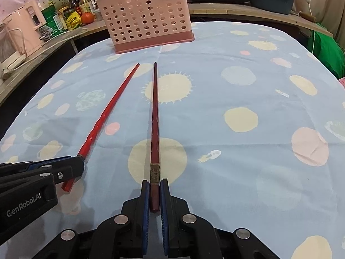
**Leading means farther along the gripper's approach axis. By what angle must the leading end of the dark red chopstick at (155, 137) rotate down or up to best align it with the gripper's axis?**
turn it down by 35°

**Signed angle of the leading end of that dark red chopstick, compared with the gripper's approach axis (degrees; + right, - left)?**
0

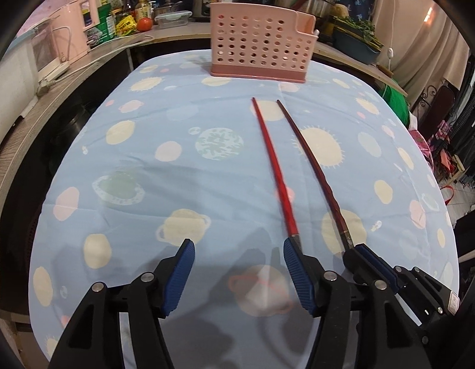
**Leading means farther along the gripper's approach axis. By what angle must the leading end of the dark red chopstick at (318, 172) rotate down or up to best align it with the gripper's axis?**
turn it down by 46°

